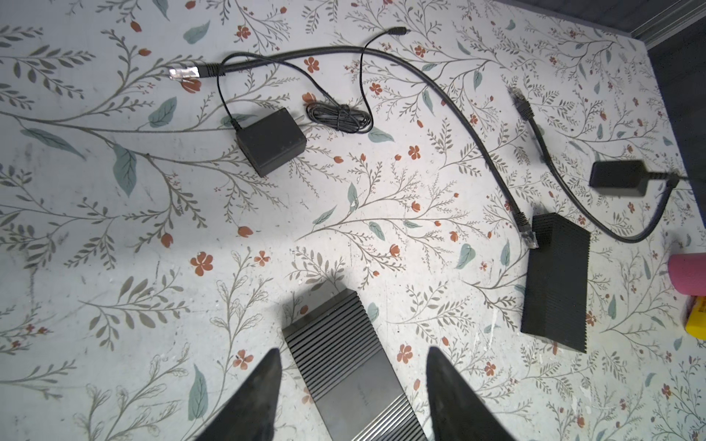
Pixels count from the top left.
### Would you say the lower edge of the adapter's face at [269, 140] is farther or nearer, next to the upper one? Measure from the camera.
nearer

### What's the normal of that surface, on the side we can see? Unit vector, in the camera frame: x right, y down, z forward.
(0.31, -0.17, -0.94)

